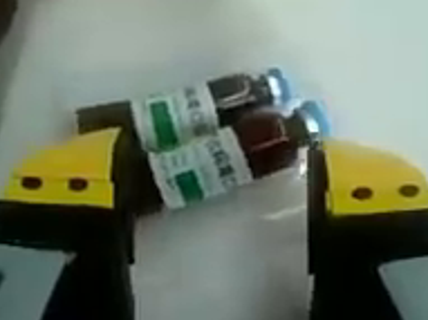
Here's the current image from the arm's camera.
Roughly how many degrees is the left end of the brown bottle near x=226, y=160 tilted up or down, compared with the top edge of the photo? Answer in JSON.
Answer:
{"direction": "down", "degrees": 22}
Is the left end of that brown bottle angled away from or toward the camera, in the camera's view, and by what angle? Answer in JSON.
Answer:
{"direction": "toward", "degrees": 11}
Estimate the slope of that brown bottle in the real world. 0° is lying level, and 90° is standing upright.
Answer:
1 deg
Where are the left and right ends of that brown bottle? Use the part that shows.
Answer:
x=126, y=197 and x=324, y=116
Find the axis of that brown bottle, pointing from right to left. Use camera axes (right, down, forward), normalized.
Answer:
x=-0.91, y=0.39, z=-0.16
